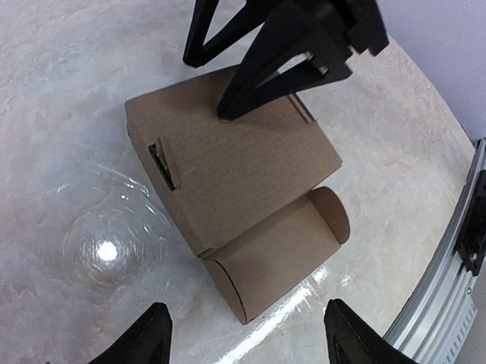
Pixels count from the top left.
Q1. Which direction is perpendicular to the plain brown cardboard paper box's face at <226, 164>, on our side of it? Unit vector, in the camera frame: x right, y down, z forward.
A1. [0.28, -0.28, -0.92]

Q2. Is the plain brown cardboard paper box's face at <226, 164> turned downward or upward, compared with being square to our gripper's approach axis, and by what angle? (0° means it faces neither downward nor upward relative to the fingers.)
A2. upward by 43 degrees

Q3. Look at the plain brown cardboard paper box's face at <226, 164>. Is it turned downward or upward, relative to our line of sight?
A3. upward

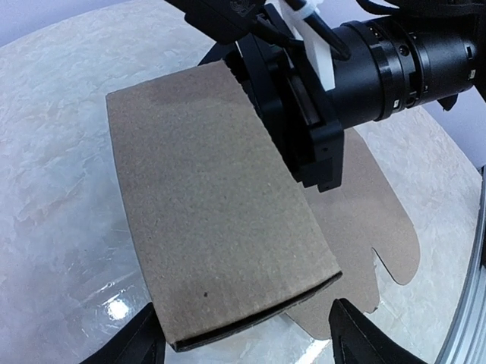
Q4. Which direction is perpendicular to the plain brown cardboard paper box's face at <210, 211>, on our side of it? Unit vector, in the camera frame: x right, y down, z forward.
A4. [0.04, -0.43, -0.90]

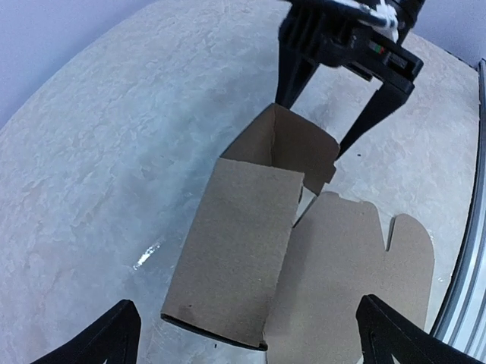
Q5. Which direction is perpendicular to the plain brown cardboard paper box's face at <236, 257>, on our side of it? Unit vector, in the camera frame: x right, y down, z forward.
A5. [-0.08, -0.45, -0.89]

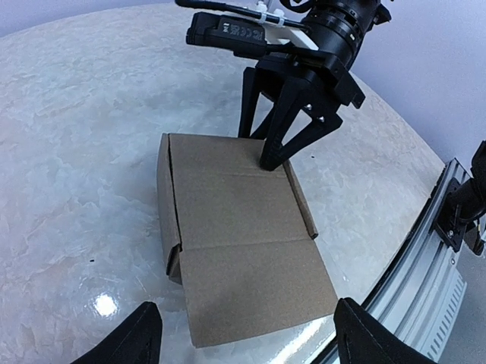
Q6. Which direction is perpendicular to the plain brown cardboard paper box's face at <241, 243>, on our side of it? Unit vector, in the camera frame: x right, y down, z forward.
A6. [0.32, -0.56, -0.77]

